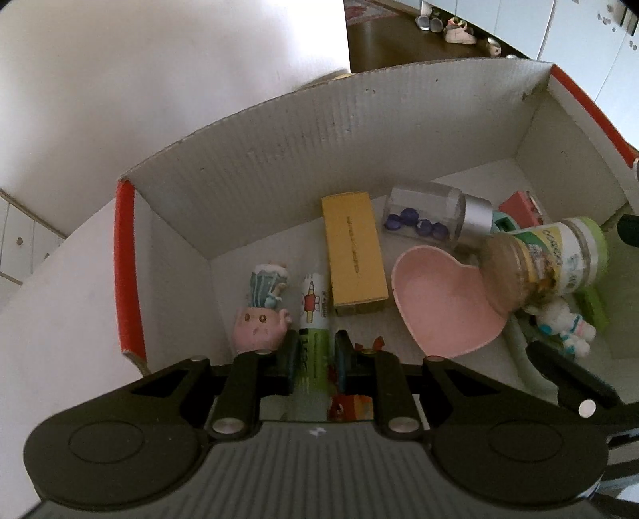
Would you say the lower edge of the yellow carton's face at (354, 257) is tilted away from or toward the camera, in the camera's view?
toward
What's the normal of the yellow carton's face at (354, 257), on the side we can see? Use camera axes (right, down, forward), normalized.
x=-0.05, y=-0.38, z=-0.93
